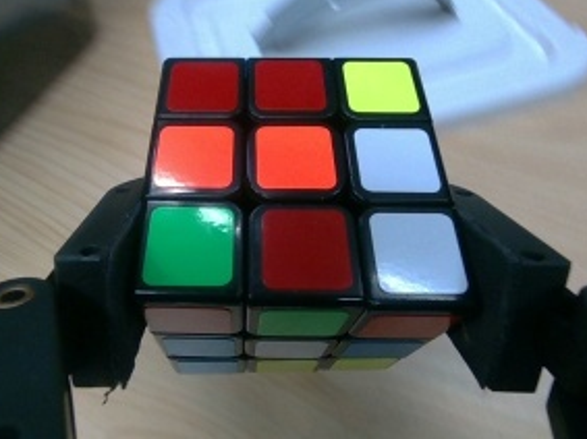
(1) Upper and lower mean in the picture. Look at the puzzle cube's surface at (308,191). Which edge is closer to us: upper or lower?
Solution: Lower
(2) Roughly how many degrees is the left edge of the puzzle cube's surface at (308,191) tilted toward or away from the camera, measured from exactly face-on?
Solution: 7° toward
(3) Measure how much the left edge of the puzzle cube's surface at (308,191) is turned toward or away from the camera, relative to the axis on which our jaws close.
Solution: 1° away
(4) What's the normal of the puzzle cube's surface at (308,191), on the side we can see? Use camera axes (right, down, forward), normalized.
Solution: (0.09, -0.46, -0.89)
